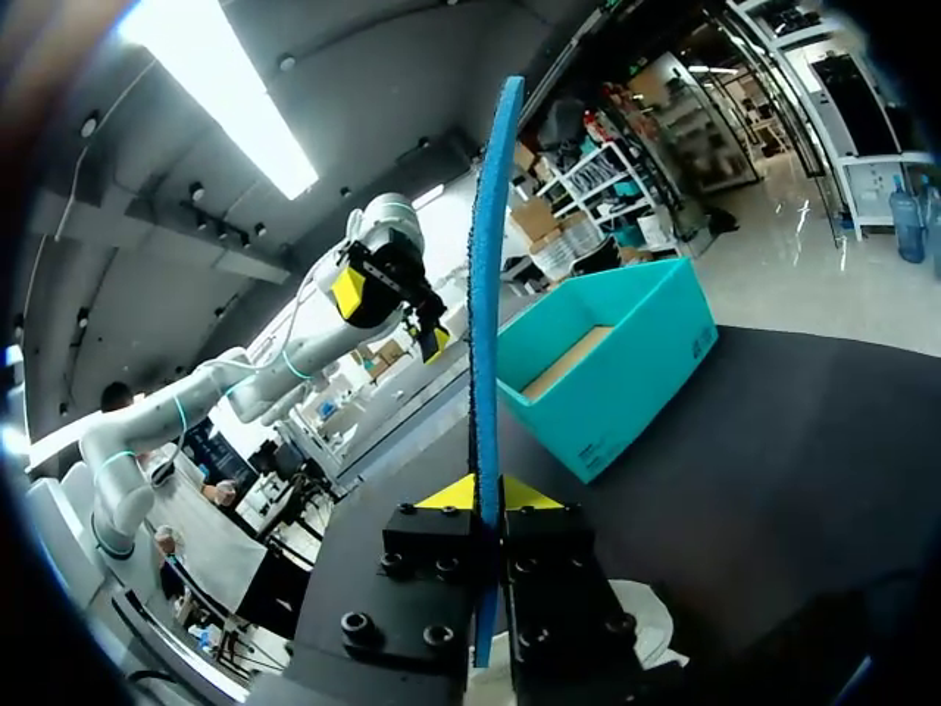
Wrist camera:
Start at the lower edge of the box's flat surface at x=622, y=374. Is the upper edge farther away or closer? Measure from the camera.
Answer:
closer
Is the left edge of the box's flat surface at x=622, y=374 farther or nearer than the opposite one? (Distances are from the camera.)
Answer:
nearer
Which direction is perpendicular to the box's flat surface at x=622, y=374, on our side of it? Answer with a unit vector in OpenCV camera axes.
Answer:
x=0.20, y=0.13, z=-0.97
